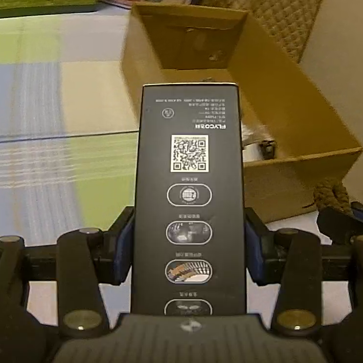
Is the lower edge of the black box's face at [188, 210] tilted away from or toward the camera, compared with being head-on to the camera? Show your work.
Normal (right, down, forward): (-0.02, -0.29, -0.96)
Result: Toward the camera

